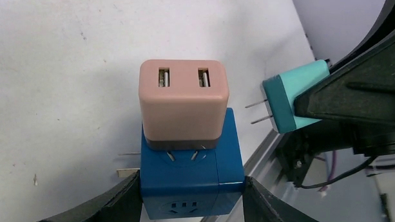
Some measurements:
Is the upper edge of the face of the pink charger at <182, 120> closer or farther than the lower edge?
Closer
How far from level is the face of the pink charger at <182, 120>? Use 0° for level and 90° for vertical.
71 degrees
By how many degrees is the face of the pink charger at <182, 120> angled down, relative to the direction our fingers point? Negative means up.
6
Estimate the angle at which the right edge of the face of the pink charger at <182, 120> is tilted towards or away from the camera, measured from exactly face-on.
7 degrees away from the camera
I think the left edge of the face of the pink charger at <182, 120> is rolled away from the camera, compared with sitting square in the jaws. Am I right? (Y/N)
N
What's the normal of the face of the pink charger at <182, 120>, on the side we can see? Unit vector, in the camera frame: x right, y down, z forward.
[0.11, 0.73, -0.67]
